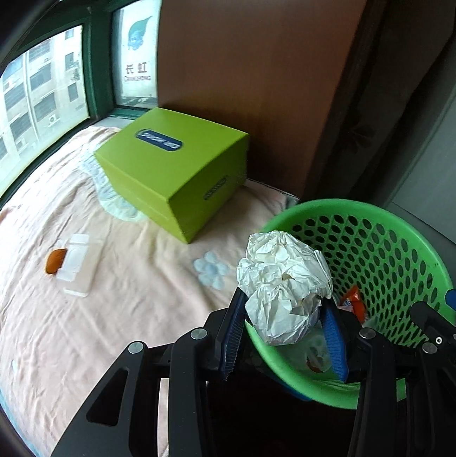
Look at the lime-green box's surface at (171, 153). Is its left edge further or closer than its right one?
further
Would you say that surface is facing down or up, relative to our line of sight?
up
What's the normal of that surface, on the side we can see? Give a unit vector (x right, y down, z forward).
[-0.09, -0.54, -0.84]
